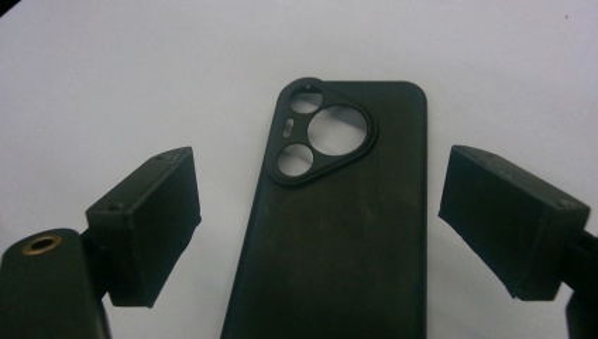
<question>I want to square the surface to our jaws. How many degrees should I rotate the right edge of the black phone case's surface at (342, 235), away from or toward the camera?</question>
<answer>Turn it away from the camera by 12 degrees.</answer>
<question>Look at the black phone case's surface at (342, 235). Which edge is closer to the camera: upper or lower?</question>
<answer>Lower.</answer>
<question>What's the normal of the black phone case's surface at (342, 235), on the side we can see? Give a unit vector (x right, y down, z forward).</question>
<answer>x=-0.19, y=-0.43, z=-0.88</answer>
